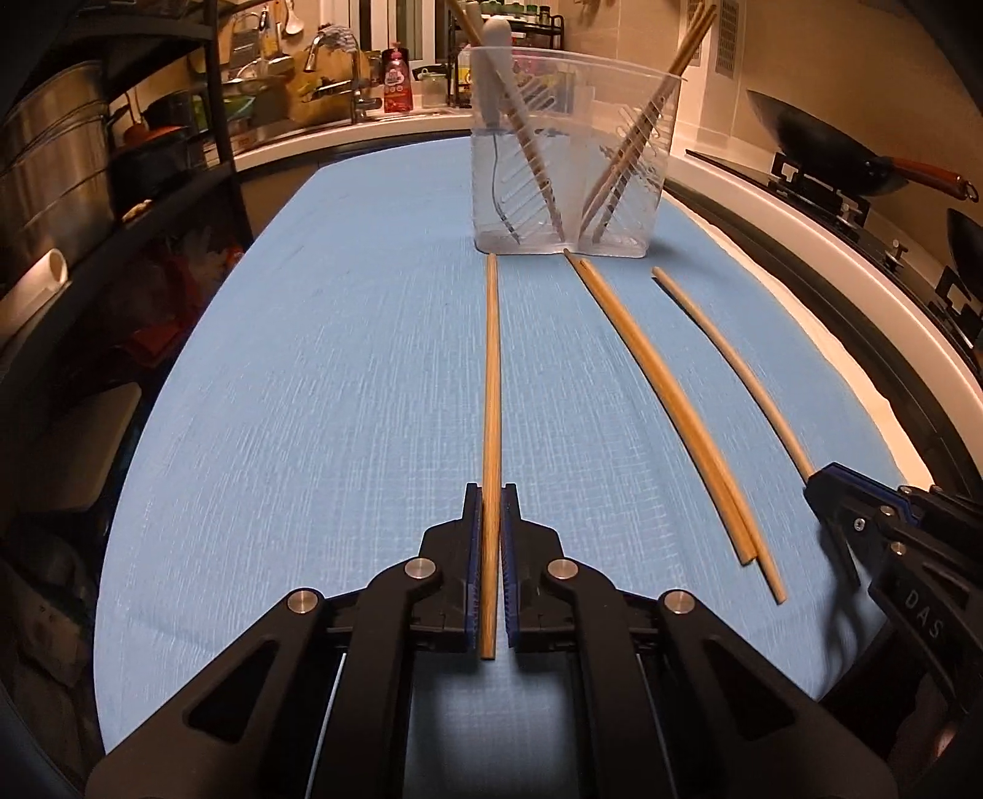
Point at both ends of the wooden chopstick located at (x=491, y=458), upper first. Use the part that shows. (x=493, y=254) and (x=489, y=659)
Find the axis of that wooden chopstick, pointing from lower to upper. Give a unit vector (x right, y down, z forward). [0.01, -0.72, 0.70]
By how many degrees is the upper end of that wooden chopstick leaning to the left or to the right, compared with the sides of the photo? 1 deg right
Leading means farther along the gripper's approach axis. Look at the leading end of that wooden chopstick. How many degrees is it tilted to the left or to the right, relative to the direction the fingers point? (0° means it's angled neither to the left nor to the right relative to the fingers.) 1 deg right
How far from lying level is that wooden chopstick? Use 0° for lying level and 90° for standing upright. 2 deg
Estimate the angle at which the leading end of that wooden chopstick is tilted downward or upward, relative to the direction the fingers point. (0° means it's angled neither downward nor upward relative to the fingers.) 30 deg up
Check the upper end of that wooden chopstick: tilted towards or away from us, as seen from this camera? away
